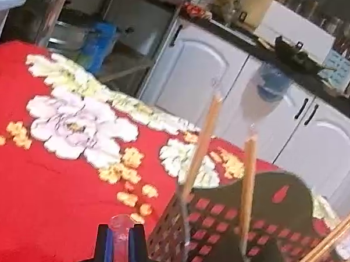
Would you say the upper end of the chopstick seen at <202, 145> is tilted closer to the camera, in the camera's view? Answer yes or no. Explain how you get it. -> Ends: upper <219, 92>; lower <184, 197>
Axis, lower to upper (right, down, forward): [0.29, -0.92, -0.26]
Result: yes
